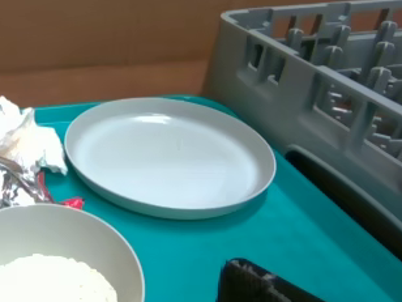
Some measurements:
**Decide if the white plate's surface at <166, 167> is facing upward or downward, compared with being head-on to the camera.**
up

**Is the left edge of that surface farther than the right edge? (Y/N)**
N

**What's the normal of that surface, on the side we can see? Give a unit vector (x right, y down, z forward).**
[0.18, -0.82, -0.55]

